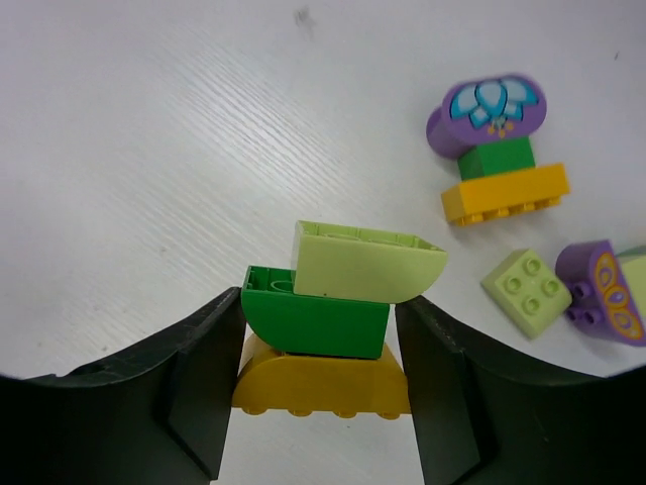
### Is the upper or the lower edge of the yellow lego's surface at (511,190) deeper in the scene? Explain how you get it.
Normal (right, down, forward): [0.03, -0.08, -1.00]
Result: the upper edge

